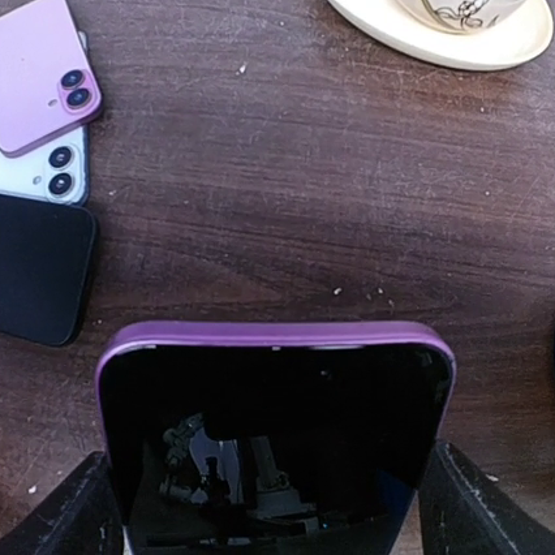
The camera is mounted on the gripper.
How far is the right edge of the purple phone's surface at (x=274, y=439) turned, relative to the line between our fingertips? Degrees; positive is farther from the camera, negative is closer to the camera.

5

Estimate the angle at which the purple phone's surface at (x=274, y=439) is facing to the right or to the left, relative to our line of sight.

To the right by 8 degrees.

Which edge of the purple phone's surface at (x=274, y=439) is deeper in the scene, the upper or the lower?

The lower edge.

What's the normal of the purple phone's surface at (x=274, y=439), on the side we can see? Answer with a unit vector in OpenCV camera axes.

x=0.11, y=0.34, z=-0.93

